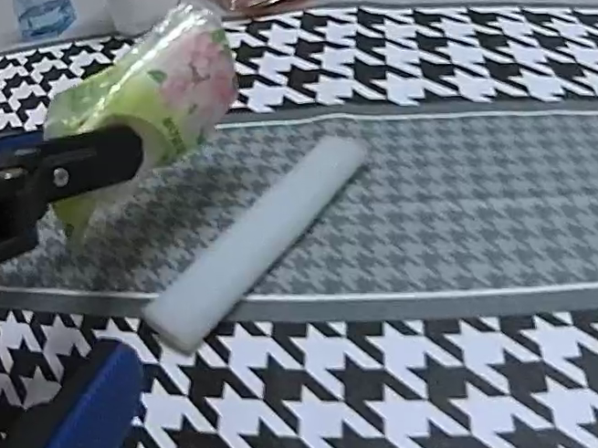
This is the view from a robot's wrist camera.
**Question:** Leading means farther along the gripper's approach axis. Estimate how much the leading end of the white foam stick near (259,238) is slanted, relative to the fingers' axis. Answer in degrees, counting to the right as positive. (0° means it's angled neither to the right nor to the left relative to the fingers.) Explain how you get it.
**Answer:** Ends: upper (356,137); lower (164,339)
Axis, lower to upper (right, down, forward): [0.59, -0.64, 0.48]
Fingers: [0.12, -0.33, 0.94]
Result: 35

